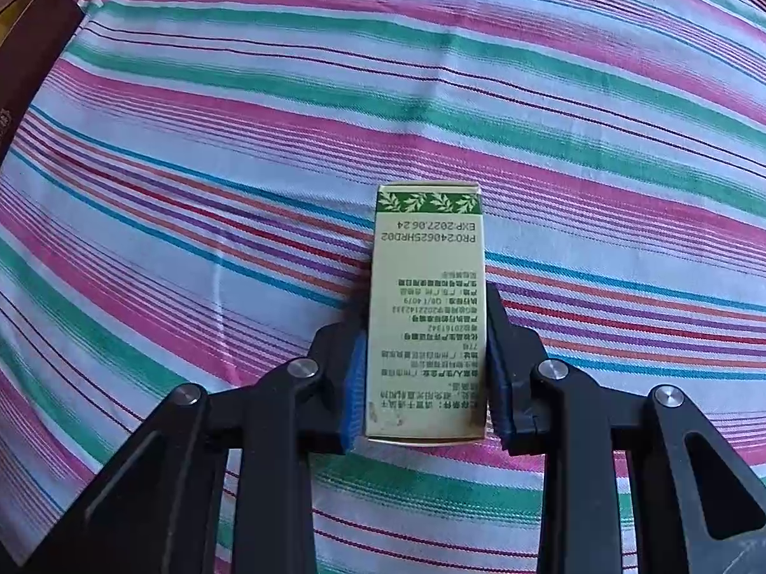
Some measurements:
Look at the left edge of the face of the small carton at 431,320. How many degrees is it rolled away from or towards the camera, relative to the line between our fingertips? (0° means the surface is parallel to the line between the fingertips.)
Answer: away by 3°
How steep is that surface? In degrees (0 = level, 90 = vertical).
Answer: 3°
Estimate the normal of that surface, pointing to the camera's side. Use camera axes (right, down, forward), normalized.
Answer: x=-0.14, y=-0.18, z=-0.97
